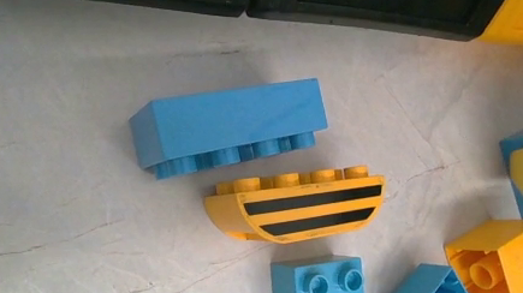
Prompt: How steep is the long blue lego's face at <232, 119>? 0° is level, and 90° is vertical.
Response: 0 degrees.

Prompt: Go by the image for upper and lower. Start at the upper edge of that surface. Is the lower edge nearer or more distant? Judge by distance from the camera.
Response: Nearer.

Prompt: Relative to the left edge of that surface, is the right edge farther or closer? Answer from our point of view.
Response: Farther.

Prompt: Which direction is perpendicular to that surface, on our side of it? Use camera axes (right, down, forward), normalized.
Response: x=0.45, y=-0.13, z=-0.88

